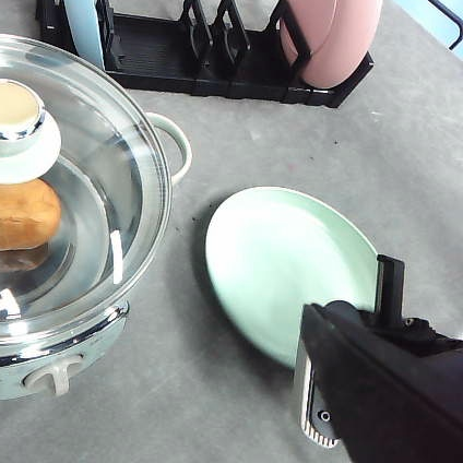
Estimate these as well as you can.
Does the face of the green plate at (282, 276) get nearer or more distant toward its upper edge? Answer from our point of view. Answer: more distant
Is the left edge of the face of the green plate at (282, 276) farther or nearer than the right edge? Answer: nearer
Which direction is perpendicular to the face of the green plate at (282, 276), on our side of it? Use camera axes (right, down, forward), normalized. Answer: (0.41, -0.50, -0.76)
